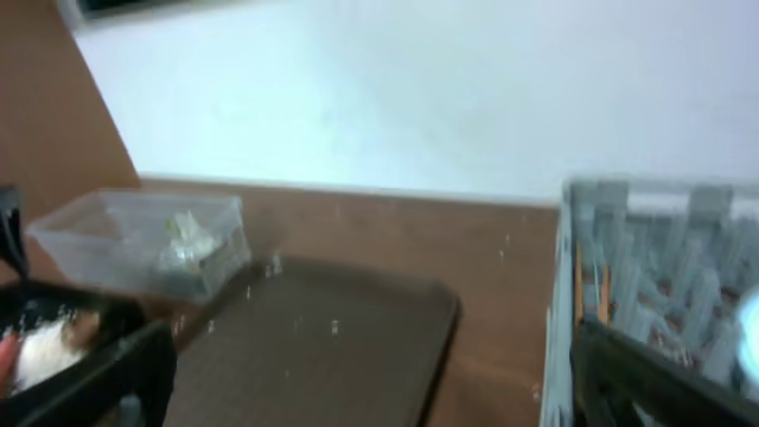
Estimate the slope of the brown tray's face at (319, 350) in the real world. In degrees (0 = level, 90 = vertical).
0°
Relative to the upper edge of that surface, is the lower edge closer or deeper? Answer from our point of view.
closer
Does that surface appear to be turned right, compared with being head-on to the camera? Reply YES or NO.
NO
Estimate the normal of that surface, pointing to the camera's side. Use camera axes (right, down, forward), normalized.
[-0.13, -0.86, -0.49]
